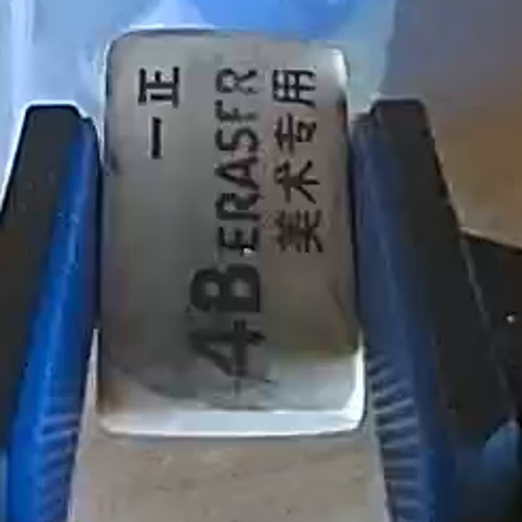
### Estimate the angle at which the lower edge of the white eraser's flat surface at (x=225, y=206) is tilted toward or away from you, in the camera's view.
19° toward me

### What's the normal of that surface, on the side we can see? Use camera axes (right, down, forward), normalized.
(0.01, -0.29, -0.96)

